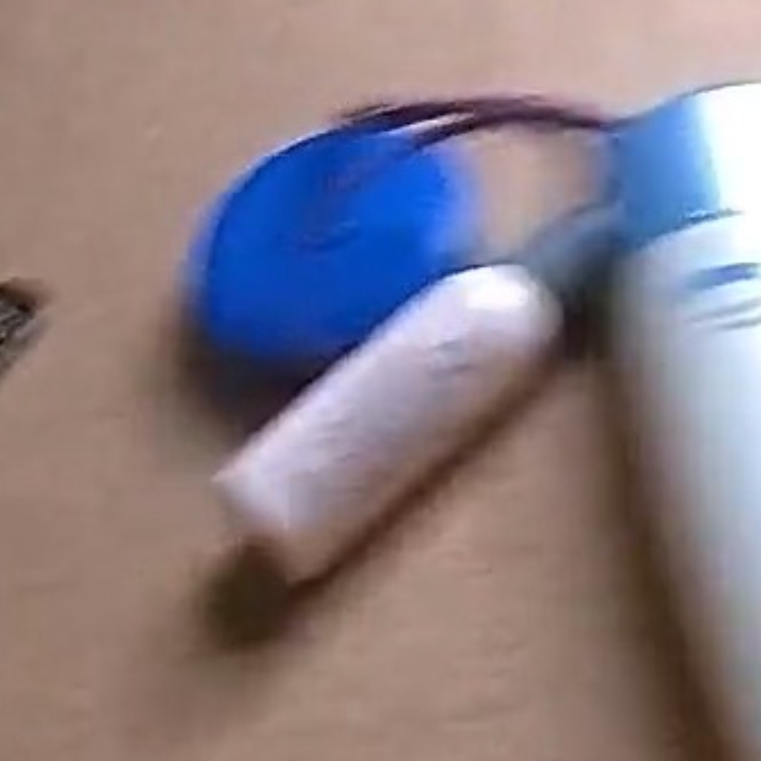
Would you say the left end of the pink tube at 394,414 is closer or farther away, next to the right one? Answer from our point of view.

Closer.

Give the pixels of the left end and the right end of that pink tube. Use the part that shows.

245,551 and 550,283

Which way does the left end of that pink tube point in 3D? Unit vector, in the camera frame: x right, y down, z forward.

x=-0.76, y=0.61, z=-0.21

